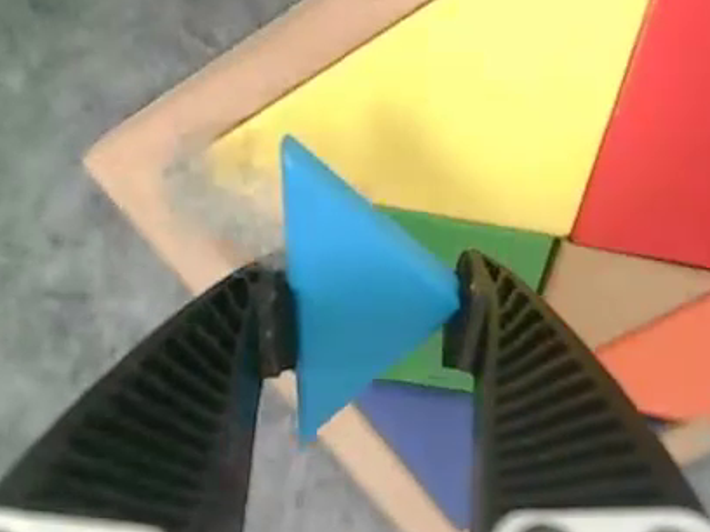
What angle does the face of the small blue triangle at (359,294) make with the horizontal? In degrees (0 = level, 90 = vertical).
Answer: 9°
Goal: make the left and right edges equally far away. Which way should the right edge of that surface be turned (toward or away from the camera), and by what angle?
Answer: turn it 8° away from the camera
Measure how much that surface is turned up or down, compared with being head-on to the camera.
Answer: 29° down
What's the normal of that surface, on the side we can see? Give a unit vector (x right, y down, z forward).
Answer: [-0.13, 0.45, -0.88]
